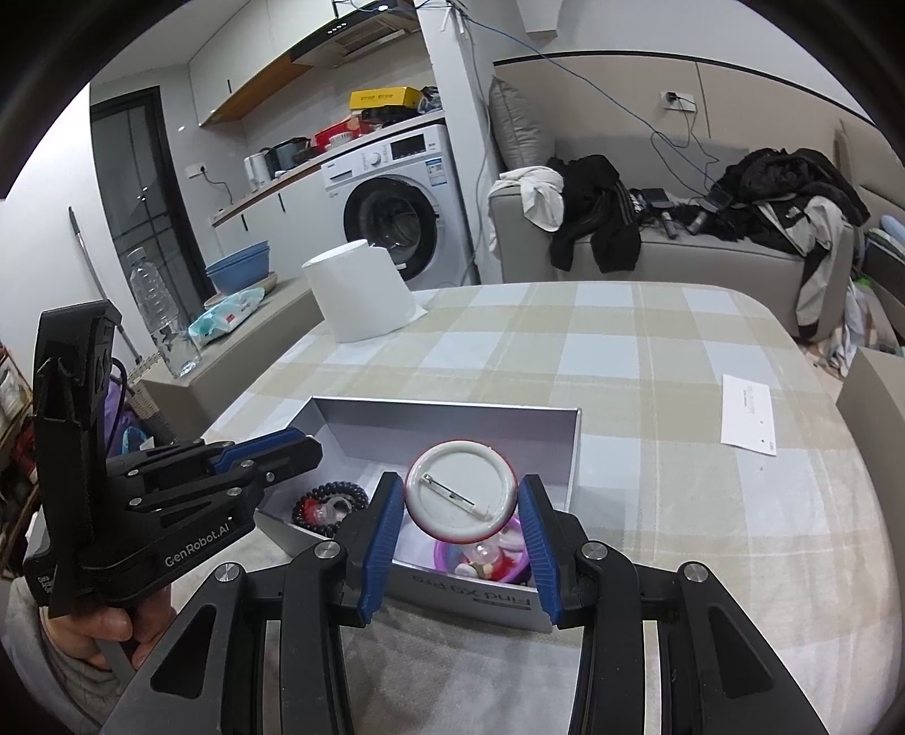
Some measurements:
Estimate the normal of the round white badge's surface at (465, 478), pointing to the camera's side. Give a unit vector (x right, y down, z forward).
(-0.07, -0.61, -0.79)

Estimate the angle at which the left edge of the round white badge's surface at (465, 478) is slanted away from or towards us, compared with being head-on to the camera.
2° away

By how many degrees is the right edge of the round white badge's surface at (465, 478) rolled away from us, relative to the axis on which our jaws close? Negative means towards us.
-3

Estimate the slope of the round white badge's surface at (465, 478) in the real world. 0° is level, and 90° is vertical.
22°

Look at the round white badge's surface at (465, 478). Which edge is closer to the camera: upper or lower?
Lower

